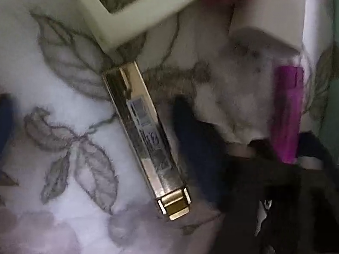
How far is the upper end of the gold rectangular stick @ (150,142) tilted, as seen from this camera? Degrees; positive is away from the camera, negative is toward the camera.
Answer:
-21
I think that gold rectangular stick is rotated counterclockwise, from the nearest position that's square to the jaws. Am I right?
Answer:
yes
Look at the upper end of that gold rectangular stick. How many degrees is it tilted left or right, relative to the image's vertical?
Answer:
22 degrees left
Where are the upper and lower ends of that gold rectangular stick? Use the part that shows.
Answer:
(119,66) and (179,218)
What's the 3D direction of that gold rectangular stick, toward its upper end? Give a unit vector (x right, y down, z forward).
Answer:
(-0.35, -0.89, -0.30)
